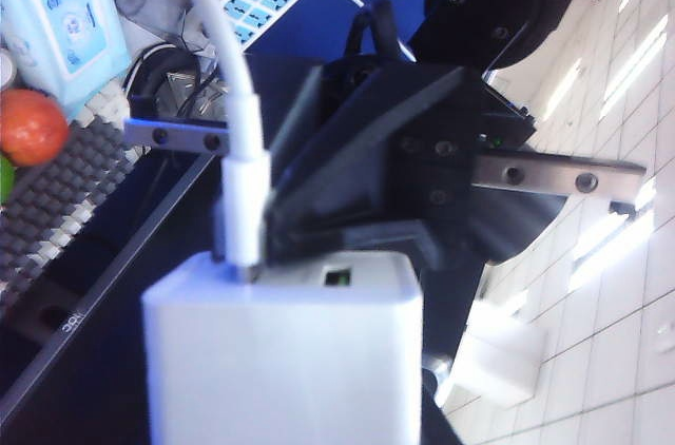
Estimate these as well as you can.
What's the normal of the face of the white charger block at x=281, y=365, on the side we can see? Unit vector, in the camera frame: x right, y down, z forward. [-0.03, 0.16, -0.99]
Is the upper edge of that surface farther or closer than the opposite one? Closer
